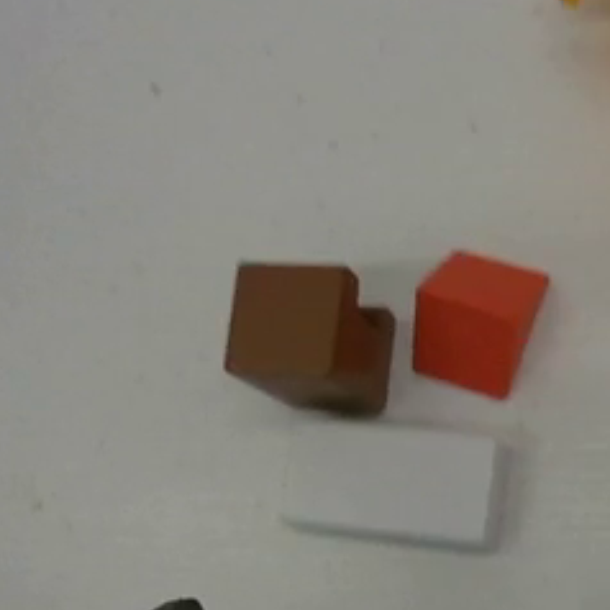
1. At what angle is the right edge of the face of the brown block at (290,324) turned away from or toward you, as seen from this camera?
20 degrees toward
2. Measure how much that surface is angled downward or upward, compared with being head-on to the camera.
13 degrees up
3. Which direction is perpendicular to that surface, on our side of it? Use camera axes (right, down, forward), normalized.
x=-0.33, y=-0.23, z=-0.92
